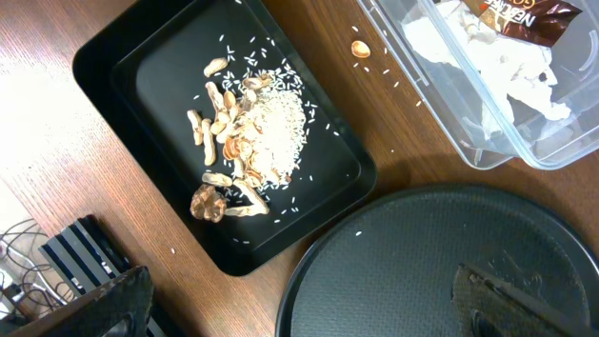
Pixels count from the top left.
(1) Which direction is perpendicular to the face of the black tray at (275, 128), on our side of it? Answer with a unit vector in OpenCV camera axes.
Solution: (-0.06, 0.10, -0.99)
